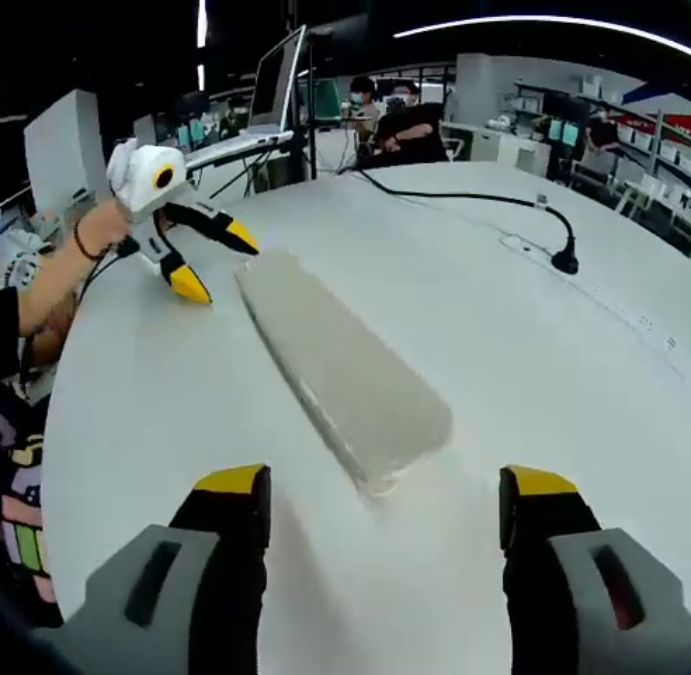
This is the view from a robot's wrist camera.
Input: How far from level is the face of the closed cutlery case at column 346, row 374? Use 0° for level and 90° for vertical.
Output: 1 degree
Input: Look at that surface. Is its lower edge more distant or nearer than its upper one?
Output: nearer
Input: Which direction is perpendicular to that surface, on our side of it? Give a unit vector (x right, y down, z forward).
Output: [-0.07, -0.72, -0.69]
